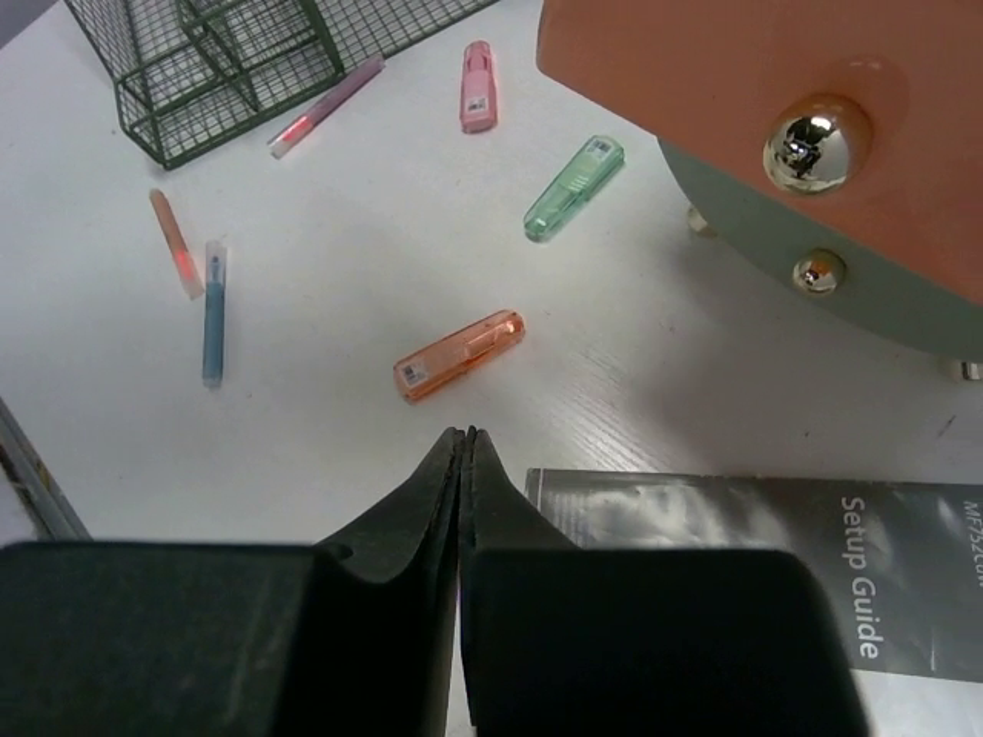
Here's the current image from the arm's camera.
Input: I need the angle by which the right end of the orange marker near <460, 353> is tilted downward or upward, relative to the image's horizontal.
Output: Upward by 29°.
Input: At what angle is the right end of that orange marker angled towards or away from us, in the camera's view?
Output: Away from us by 1°.
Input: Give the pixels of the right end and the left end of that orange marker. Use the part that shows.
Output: <522, 319> and <397, 388>
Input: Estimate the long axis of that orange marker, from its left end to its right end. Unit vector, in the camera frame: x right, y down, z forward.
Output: [0.87, -0.49, 0.05]
